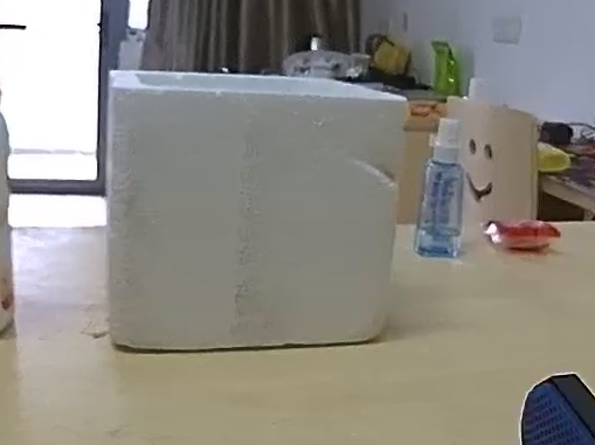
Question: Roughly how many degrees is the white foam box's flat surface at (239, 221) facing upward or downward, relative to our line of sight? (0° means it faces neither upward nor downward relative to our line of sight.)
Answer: 16° down

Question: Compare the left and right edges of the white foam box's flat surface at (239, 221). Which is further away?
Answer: right

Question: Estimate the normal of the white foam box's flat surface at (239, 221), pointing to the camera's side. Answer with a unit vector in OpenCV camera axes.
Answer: x=0.27, y=0.28, z=-0.92

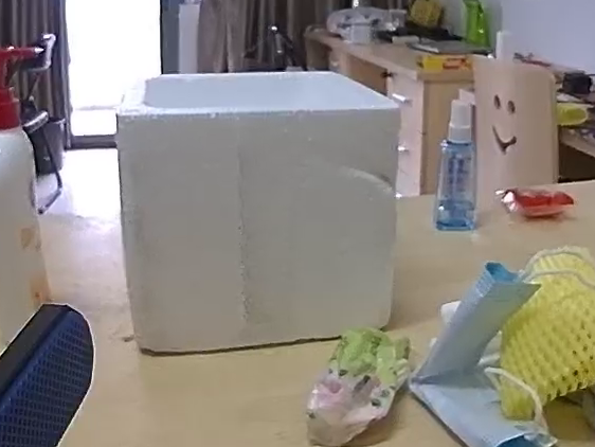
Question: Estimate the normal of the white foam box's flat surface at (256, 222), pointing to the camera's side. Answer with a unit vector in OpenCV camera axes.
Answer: x=0.21, y=0.36, z=-0.91

